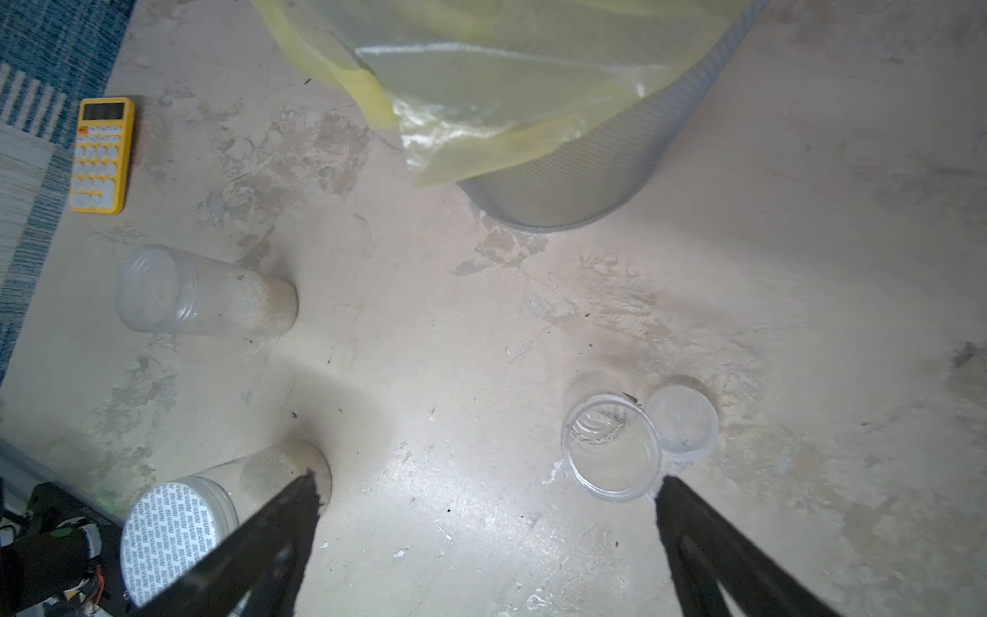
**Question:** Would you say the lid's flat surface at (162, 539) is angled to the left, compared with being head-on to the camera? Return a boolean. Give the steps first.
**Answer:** Normal (right, down, forward): x=-0.18, y=-0.12, z=-0.98
Result: true

